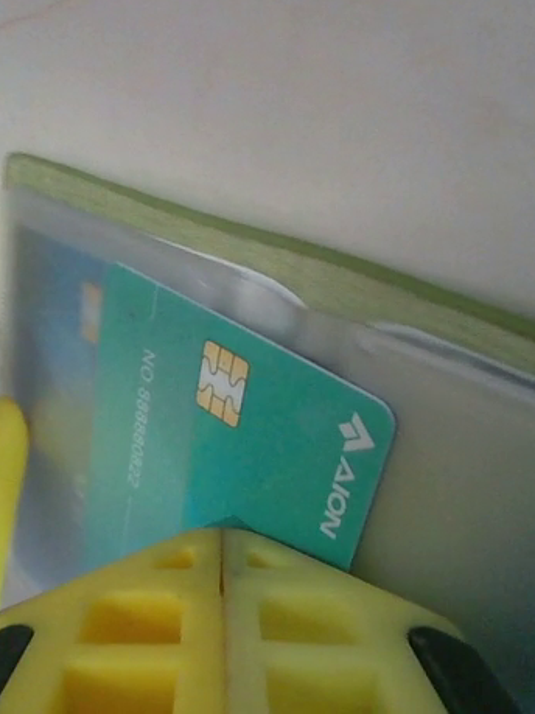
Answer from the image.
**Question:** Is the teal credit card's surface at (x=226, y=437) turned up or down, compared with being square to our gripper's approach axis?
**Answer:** up

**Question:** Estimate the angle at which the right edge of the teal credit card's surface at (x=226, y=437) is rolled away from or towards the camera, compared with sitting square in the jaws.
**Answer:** 41 deg towards

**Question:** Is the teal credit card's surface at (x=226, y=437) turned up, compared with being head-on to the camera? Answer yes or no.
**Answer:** no

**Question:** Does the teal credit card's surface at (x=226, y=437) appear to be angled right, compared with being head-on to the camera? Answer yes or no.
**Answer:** no

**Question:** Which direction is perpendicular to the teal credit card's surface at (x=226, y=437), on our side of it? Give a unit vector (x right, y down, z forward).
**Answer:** [-0.60, 0.22, -0.77]

